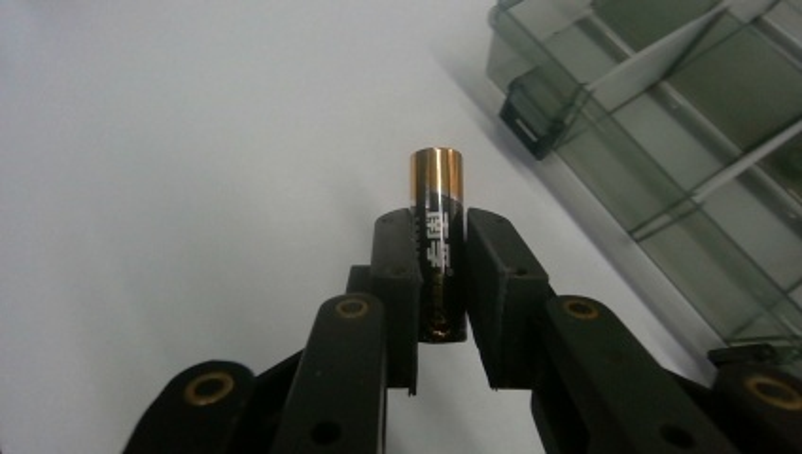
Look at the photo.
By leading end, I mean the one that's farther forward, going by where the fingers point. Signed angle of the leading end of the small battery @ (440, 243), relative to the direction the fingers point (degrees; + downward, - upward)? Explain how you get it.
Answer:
Ends: upper (435, 148); lower (446, 341)
Axis, lower to upper (right, down, forward): x=-0.05, y=-1.00, z=0.09
Fingers: x=-0.01, y=-0.31, z=0.95
Result: -67
